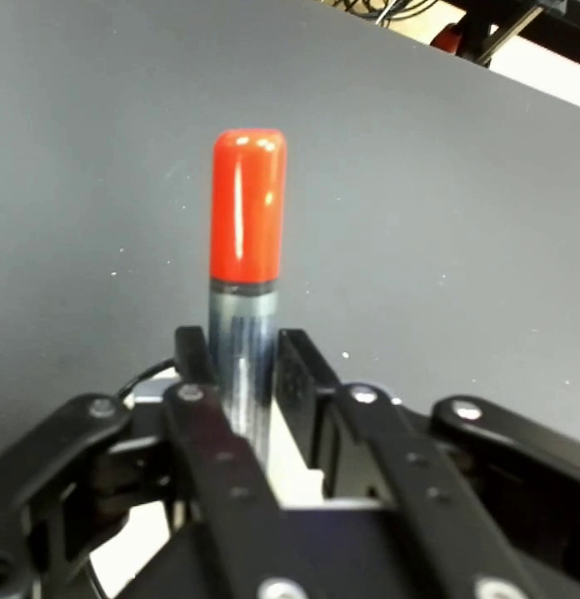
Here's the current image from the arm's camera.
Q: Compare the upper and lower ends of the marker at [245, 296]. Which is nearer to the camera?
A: The upper end
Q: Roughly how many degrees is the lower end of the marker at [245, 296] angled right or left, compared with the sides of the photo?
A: 1 deg left
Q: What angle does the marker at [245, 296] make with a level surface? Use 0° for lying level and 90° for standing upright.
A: 30 deg
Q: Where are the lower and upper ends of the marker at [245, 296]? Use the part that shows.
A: [243, 462] and [247, 129]
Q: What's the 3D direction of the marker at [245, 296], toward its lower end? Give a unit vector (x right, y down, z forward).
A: [-0.03, 0.98, 0.22]
